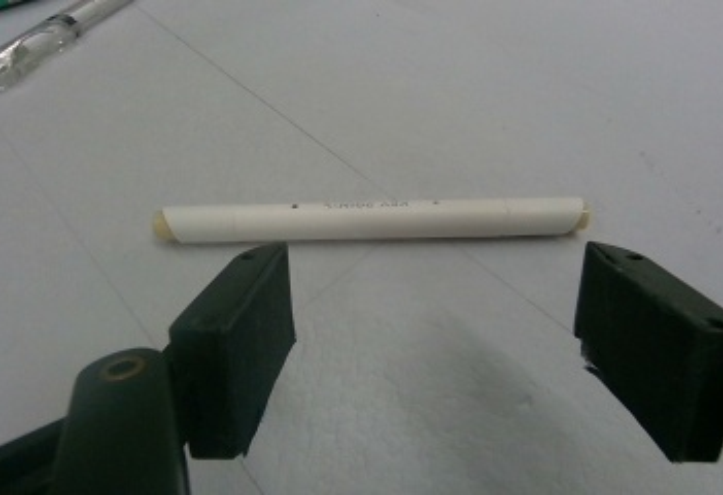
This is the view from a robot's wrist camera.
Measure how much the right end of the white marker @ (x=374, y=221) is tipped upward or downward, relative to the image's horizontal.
Upward by 1°

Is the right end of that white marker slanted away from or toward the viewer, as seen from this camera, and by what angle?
Toward the viewer by 3°

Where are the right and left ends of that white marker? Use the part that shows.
(x=588, y=215) and (x=153, y=227)

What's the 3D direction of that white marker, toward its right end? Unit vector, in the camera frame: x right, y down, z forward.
(1.00, -0.03, -0.07)

